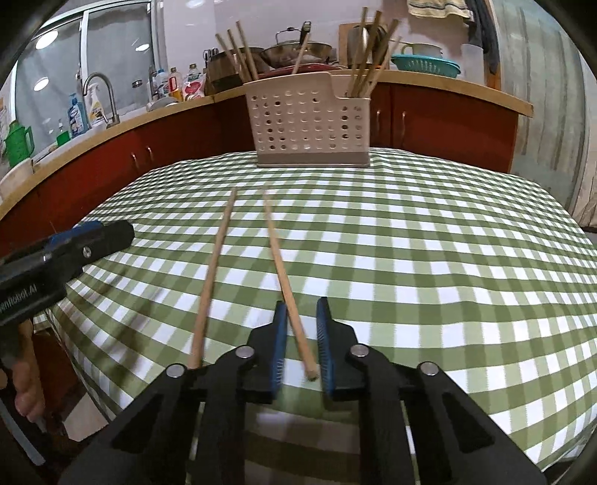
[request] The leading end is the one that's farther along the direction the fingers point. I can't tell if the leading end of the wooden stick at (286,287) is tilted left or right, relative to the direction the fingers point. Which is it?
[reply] Left
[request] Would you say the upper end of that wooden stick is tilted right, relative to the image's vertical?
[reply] No
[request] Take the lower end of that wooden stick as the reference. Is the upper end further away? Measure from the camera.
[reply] Yes
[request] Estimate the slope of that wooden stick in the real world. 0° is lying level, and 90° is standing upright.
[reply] 1°
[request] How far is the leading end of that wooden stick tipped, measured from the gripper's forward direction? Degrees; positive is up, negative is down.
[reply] 22
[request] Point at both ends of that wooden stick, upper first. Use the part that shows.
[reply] (262,193) and (312,380)
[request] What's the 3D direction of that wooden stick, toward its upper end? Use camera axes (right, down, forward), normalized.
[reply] x=-0.22, y=-0.55, z=0.81
